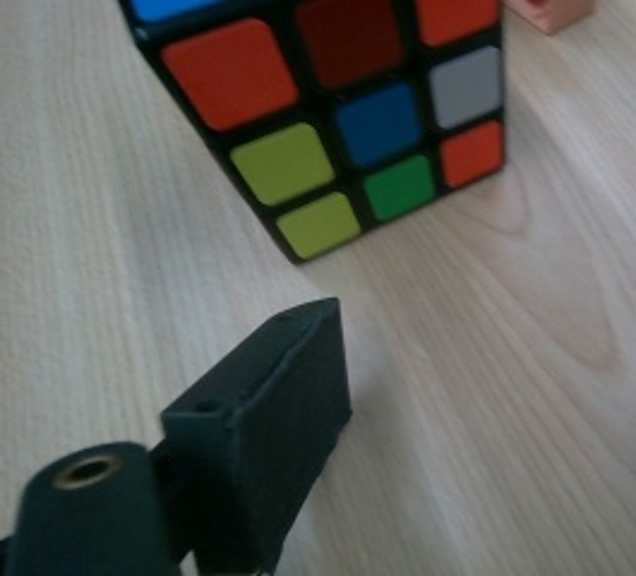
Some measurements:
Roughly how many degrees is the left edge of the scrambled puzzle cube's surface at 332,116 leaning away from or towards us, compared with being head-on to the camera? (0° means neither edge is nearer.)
Towards us by 23 degrees.
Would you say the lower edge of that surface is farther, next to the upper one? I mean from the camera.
Yes.
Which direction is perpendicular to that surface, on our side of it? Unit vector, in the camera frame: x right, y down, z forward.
(0.35, 0.73, -0.59)
